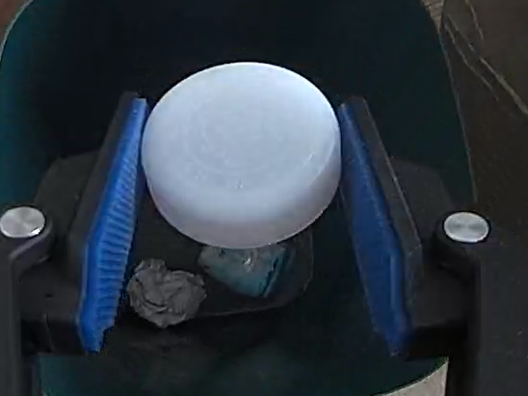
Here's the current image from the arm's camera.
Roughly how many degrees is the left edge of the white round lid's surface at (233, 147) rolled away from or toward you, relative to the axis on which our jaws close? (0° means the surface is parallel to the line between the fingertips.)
Away by 1 degree
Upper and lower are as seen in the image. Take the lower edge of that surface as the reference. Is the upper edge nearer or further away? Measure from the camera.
Further away
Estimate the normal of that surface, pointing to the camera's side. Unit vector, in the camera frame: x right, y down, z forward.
x=0.03, y=-0.34, z=-0.94
